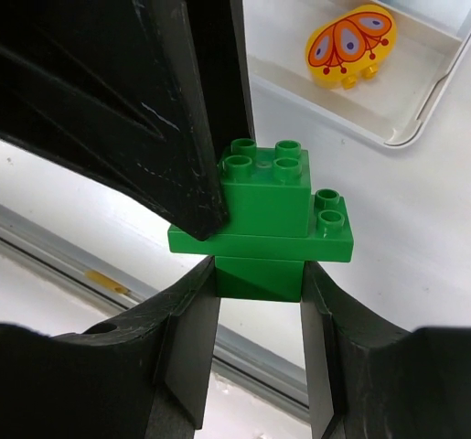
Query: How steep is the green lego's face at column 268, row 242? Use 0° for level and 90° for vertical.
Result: 18 degrees
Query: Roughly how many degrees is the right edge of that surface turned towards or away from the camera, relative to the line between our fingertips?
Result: towards by 3 degrees
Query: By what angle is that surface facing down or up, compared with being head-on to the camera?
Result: down by 32 degrees
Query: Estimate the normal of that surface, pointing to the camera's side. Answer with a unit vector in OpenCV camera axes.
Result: (-0.15, 0.47, -0.87)
